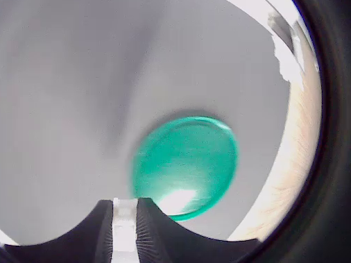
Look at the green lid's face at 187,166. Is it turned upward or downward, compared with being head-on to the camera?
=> down
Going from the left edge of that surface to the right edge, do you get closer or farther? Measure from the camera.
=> farther
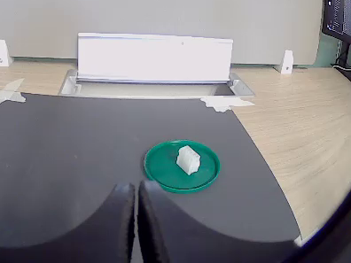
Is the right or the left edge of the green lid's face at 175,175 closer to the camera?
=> left
